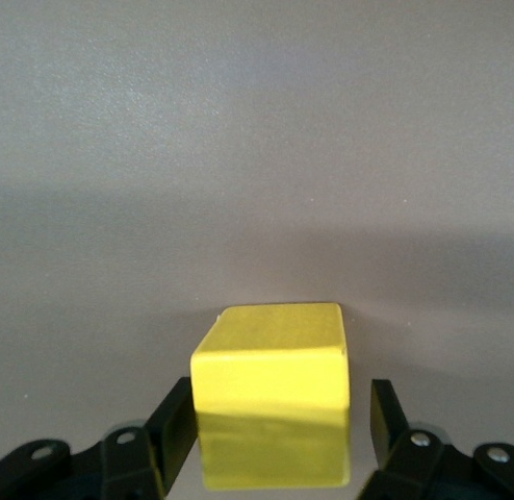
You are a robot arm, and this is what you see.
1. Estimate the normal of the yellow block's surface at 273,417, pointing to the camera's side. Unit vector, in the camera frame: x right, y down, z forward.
(-0.15, 0.16, -0.98)
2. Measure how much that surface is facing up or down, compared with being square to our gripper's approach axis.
Down by 3 degrees.
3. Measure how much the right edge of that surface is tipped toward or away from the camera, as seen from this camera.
Toward the camera by 7 degrees.
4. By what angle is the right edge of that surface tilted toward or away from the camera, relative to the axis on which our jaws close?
Toward the camera by 1 degree.
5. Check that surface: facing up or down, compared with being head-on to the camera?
Down.
